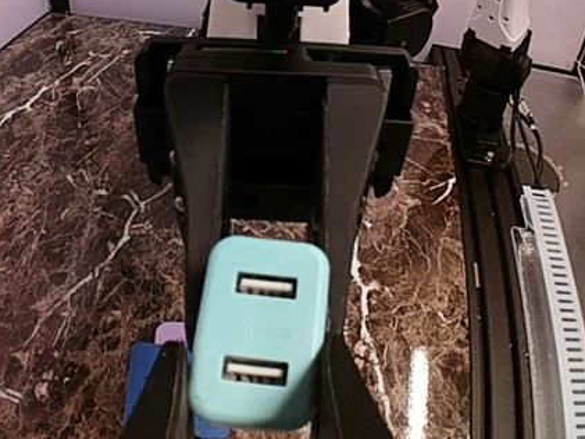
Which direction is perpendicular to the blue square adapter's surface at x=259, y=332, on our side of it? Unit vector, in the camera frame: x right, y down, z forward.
[0.10, -0.41, -0.91]
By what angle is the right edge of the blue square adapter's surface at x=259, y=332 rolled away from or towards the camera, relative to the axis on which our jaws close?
away by 2°
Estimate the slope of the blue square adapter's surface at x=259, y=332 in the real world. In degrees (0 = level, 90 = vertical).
17°
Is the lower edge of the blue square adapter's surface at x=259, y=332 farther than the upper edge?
no
